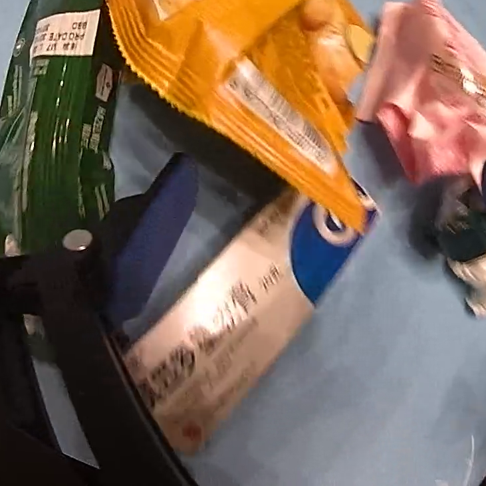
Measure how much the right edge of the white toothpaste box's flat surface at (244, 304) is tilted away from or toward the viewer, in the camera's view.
away by 19 degrees

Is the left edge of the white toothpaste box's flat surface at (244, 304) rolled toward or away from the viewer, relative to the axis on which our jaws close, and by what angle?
toward by 30 degrees

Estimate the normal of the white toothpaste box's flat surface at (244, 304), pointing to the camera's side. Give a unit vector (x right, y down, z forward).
[0.32, -0.12, -0.94]

